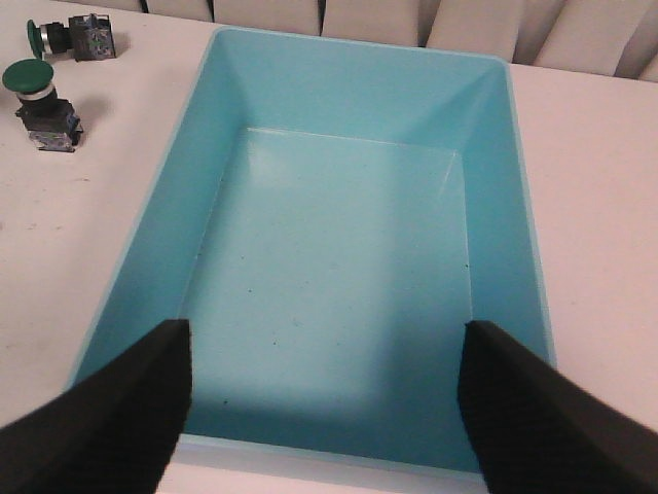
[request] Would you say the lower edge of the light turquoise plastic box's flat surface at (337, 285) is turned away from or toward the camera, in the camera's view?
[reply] toward the camera
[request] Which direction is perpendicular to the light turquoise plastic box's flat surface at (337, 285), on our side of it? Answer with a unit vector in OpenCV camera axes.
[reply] (0.06, -0.56, -0.83)
